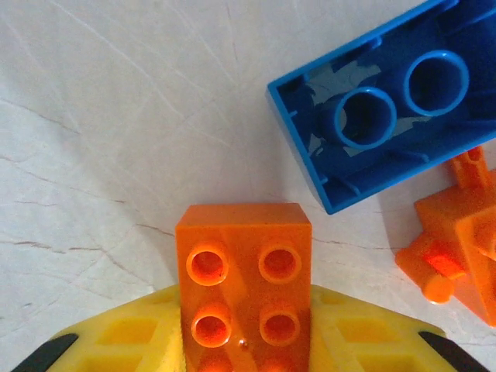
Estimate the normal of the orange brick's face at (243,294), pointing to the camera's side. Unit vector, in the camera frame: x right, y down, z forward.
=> x=-0.02, y=0.13, z=-0.99
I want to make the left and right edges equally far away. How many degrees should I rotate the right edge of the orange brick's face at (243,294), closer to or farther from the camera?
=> turn it 2 degrees farther from the camera
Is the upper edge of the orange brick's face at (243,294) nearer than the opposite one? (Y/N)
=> Y
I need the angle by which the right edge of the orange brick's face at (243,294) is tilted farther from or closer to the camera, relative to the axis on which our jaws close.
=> 2 degrees closer to the camera
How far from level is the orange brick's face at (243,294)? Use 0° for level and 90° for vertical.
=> 4 degrees
